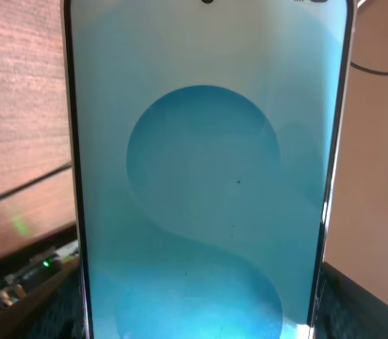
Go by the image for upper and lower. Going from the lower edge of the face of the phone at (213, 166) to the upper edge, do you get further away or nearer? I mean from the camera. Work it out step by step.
Normal (right, down, forward): (-0.02, 0.22, -0.97)
Result: nearer
